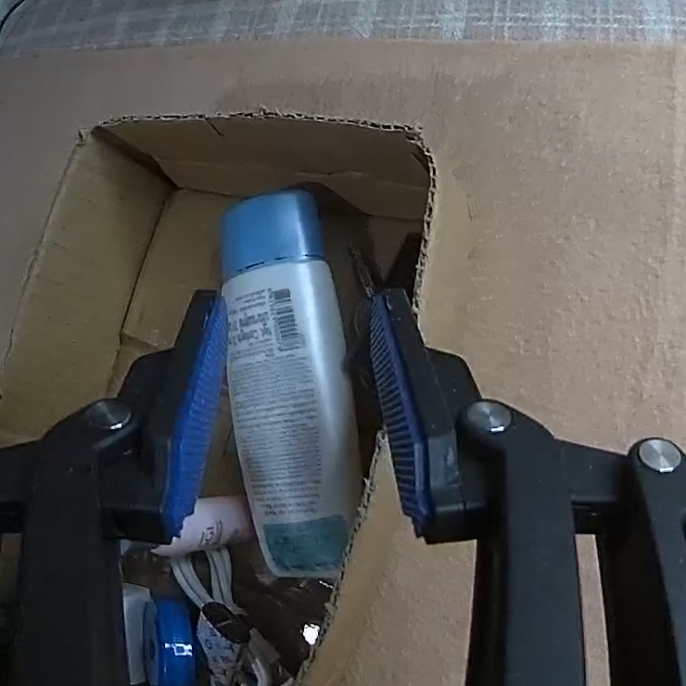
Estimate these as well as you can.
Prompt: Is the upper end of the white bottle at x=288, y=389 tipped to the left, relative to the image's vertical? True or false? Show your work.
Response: Ends: upper x=261, y=193; lower x=319, y=581
Result: true

